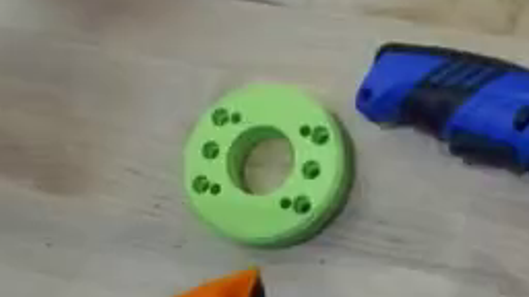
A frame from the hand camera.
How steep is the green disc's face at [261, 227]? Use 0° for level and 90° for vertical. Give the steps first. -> Normal (right, down, forward): (-0.35, -0.30, -0.88)
Up: (-0.35, -0.31, -0.89)
Result: 0°.
